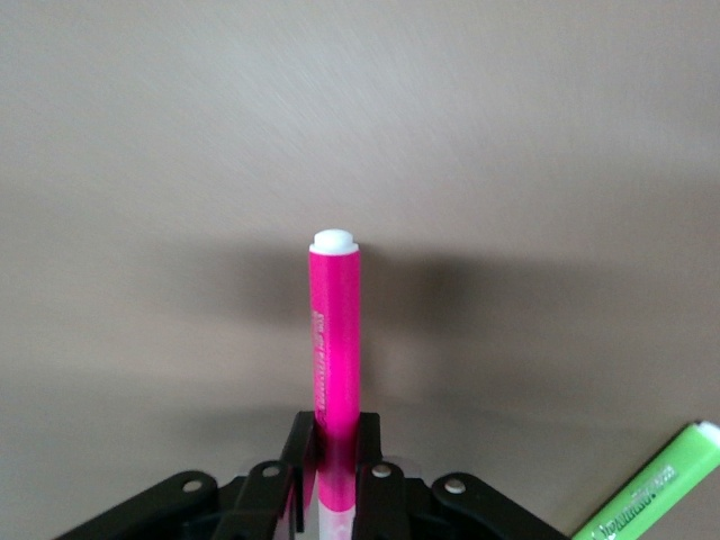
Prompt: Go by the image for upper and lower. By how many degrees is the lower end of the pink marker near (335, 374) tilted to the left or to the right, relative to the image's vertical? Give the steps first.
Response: Ends: lower (338, 539); upper (333, 229)
Result: 1° to the right

